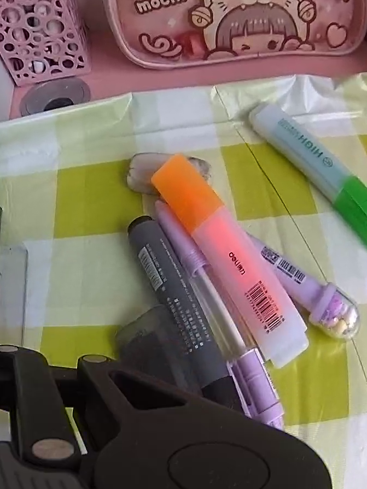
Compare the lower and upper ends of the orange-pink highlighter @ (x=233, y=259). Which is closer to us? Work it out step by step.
Ends: upper (x=165, y=162); lower (x=288, y=362)
Axis, lower to upper (right, down, forward): [-0.54, -0.79, 0.31]
Result: lower

